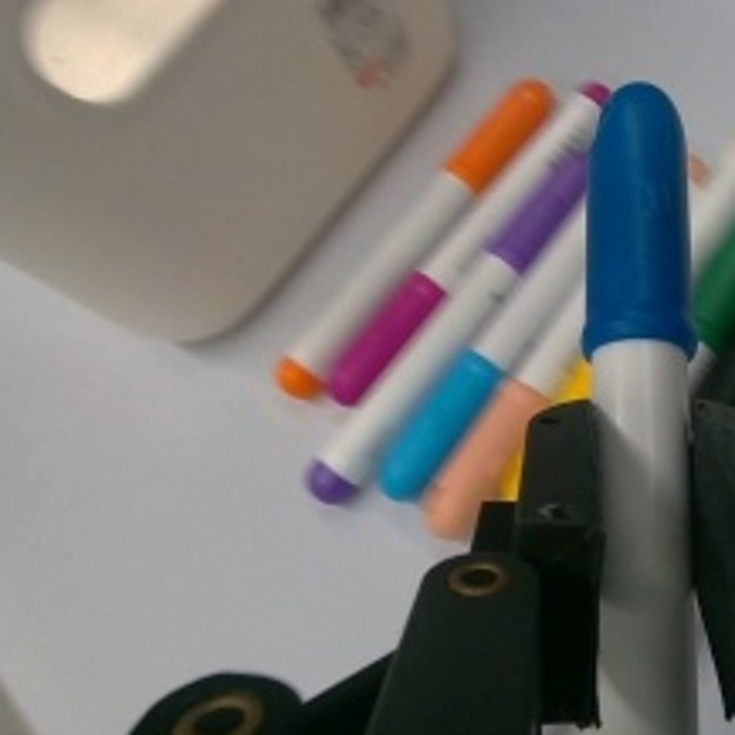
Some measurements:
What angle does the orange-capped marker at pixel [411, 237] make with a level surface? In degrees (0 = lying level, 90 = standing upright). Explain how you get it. Ends: upper [543, 83]; lower [282, 389]
Axis, lower to upper (right, down, forward): (0.63, -0.78, 0.06)
Up: (-0.47, -0.42, -0.77)
Result: 1°
